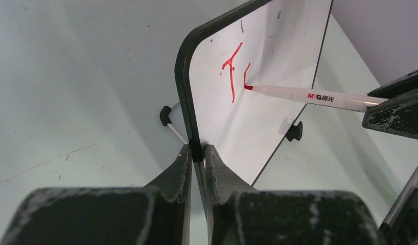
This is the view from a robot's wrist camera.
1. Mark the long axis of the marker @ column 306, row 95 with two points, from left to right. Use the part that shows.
column 243, row 86 and column 385, row 107
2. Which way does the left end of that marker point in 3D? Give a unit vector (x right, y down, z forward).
(-0.85, -0.21, 0.47)
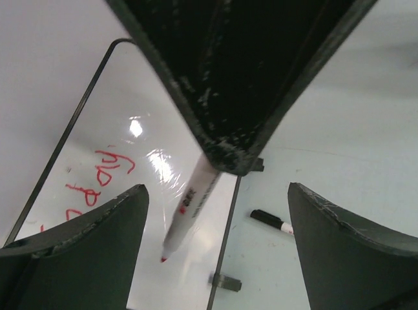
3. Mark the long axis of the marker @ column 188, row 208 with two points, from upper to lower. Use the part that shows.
column 213, row 159 and column 162, row 262
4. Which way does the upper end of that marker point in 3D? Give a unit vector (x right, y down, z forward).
(0.34, -0.71, -0.62)
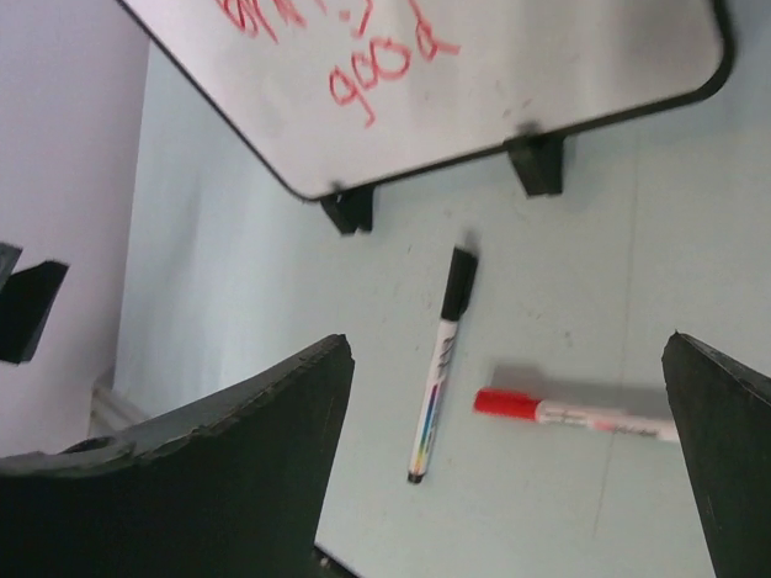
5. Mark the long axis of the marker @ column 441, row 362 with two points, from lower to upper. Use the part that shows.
column 413, row 483 and column 467, row 249
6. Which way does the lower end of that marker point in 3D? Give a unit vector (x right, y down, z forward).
(-0.20, 0.96, 0.18)
